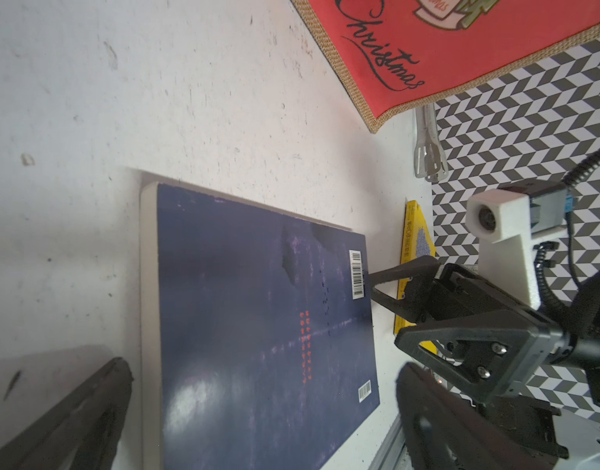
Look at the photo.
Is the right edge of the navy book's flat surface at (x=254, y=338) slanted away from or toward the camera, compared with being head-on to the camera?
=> Away
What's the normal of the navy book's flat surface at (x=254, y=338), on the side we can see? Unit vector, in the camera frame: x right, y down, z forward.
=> x=0.86, y=-0.12, z=-0.50
